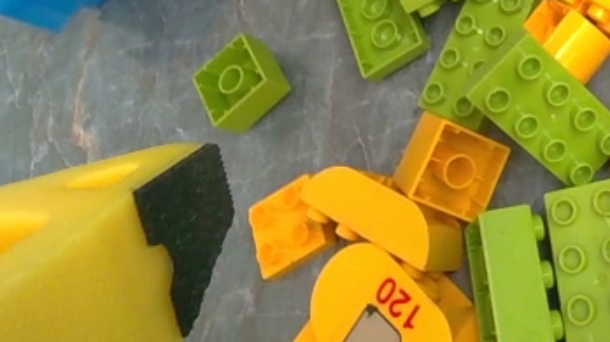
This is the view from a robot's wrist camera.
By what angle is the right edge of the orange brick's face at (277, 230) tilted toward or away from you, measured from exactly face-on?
36 degrees toward
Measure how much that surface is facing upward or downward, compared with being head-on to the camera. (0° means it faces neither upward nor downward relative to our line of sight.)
5 degrees up
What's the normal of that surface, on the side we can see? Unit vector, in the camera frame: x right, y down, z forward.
[-0.56, -0.13, -0.82]
